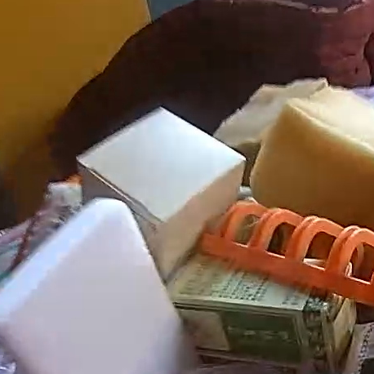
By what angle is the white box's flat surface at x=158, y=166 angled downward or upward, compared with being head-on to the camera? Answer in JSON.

{"direction": "up", "degrees": 48}

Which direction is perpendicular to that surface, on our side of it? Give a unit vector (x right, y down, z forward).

x=-0.04, y=-0.71, z=-0.70

